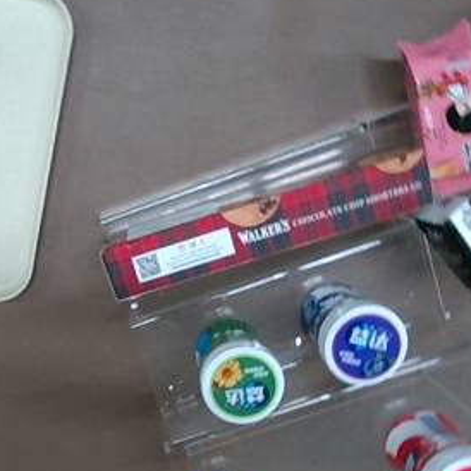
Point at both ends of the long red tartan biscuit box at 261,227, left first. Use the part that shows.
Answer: 108,277 and 429,172
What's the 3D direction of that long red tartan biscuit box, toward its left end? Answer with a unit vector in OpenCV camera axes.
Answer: [-0.95, 0.31, -0.08]
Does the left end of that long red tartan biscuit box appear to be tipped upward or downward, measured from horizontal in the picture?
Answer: Down.
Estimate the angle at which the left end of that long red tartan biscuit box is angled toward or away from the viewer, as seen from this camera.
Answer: 7 deg toward.
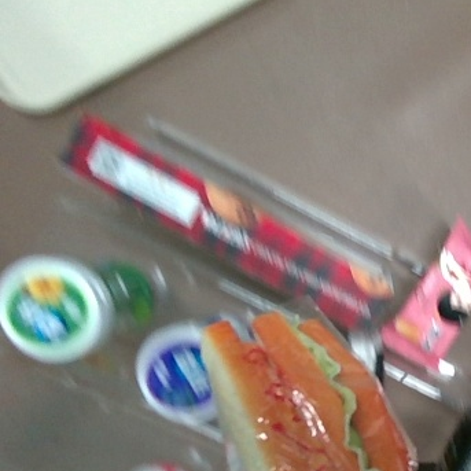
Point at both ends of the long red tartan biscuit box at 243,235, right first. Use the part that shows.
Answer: 384,310 and 67,141
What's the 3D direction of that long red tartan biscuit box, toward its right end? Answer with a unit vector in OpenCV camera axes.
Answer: [0.85, 0.47, -0.22]
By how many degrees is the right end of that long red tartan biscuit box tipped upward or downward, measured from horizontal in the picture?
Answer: 28 deg down.
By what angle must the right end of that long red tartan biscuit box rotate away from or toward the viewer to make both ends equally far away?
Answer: Turn it 13 deg away from the viewer.
